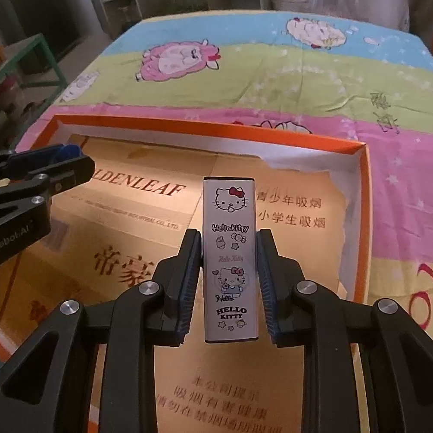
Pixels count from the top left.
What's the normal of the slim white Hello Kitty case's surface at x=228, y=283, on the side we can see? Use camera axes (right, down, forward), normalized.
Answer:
[0.04, -0.26, -0.96]
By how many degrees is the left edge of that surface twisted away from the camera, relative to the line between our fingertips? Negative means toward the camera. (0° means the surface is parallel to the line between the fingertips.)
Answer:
-5
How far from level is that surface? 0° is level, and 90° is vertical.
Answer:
16 degrees.
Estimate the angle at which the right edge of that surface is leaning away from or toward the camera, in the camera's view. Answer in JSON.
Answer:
{"direction": "away", "degrees": 4}
